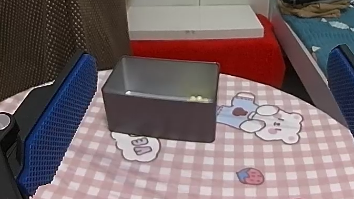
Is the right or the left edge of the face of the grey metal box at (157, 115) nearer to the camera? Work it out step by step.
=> Normal (right, down, forward): [-0.17, 0.60, -0.78]
Result: Right.
